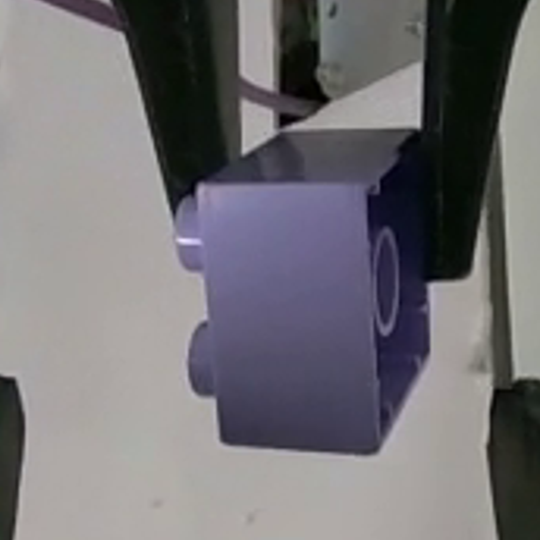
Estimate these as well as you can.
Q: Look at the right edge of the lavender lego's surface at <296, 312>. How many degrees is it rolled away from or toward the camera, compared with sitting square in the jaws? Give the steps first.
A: Normal (right, down, forward): x=-0.31, y=0.30, z=-0.90
Line between the fingertips: x=1.00, y=-0.01, z=0.00
Result: 19 degrees toward the camera
